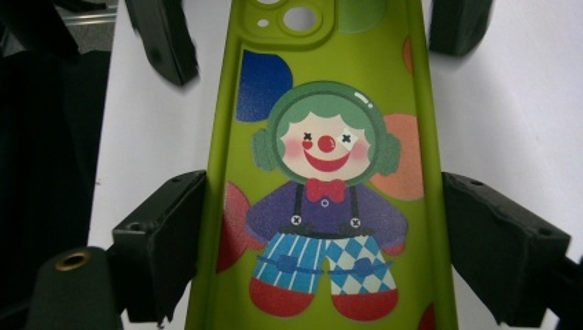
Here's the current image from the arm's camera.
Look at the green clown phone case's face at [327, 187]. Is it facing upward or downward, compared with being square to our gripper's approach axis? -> Up.
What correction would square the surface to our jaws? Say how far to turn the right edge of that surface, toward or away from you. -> Turn it 2 degrees away from me.
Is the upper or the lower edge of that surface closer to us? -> Lower.
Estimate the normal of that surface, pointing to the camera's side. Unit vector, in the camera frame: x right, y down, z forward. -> [-0.03, -0.26, -0.96]
